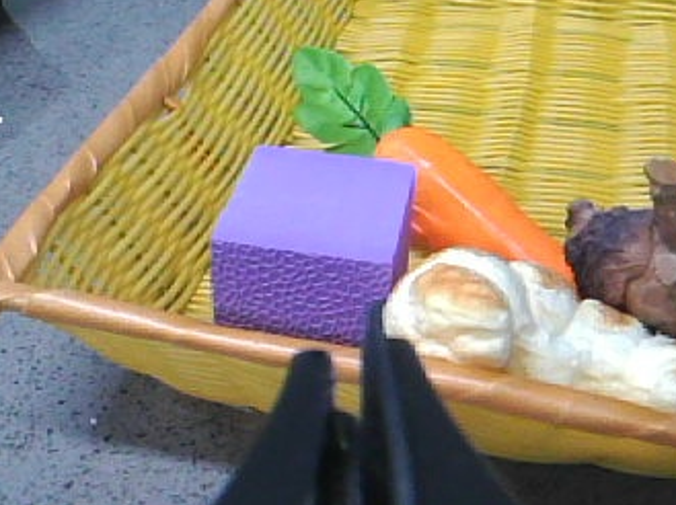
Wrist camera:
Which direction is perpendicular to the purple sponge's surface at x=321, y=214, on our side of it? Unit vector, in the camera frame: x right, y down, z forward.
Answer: x=0.05, y=-0.78, z=-0.63
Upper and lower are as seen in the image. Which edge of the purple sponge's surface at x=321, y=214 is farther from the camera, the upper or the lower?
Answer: Upper.
